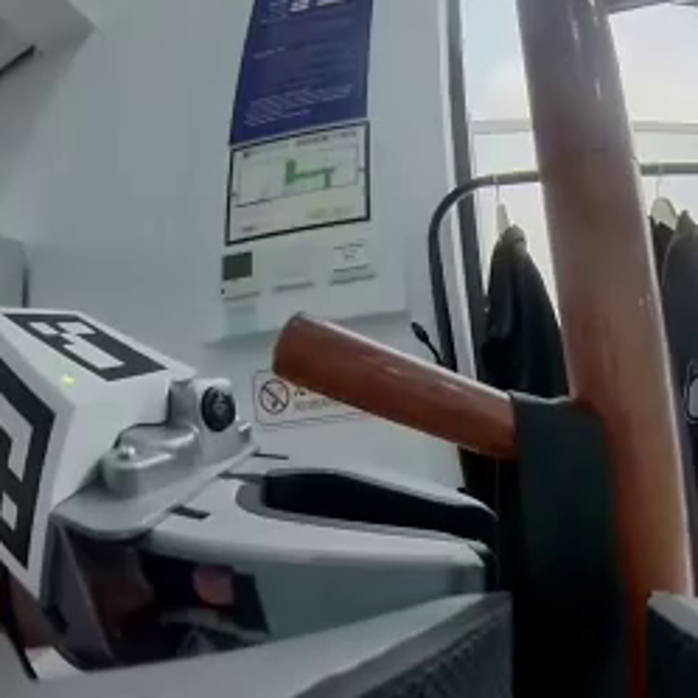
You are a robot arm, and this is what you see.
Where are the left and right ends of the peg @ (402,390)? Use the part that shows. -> (276,340) and (521,435)
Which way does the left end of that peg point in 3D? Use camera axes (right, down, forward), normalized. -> (-0.91, -0.38, 0.15)
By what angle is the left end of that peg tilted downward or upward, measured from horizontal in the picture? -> 21° up.
